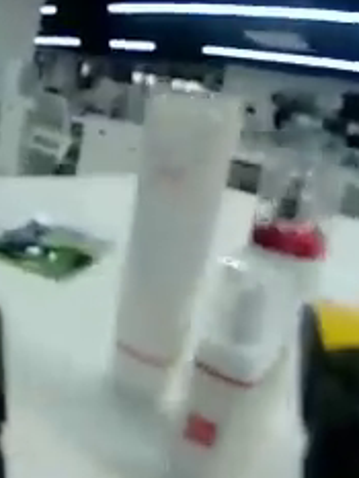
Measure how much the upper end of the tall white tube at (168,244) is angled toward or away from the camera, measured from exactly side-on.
17° toward.
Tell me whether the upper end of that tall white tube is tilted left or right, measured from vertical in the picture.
Right.
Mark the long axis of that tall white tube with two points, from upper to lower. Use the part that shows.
(200,90) and (134,394)
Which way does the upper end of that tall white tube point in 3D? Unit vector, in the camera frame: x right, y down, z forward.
(0.20, -0.95, -0.23)
